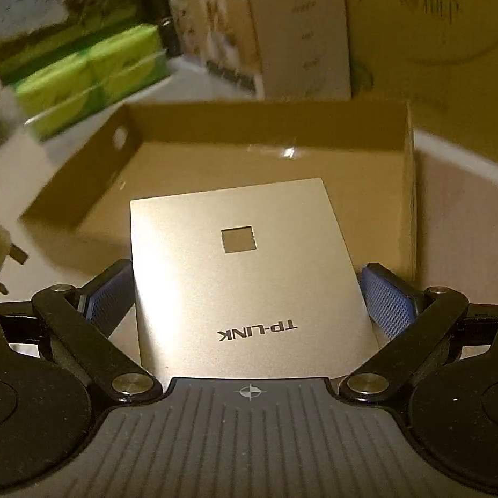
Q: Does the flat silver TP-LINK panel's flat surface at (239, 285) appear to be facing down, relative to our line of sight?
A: No.
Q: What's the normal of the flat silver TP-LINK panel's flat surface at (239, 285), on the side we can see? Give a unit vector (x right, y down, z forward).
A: [0.02, -0.48, -0.88]
